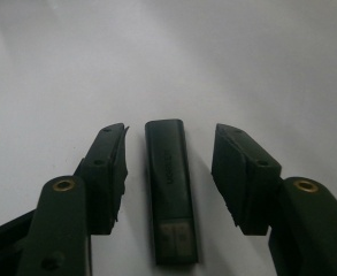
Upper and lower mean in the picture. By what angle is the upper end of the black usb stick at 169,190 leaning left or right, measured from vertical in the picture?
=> Left by 5°.
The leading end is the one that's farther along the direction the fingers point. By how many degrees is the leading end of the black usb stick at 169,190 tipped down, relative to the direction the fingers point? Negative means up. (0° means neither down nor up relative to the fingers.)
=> -44
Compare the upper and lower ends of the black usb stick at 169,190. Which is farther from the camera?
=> The upper end.
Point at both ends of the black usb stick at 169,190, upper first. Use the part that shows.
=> 163,119 and 177,269
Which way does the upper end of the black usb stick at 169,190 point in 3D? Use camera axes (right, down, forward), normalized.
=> (-0.09, -0.88, 0.47)
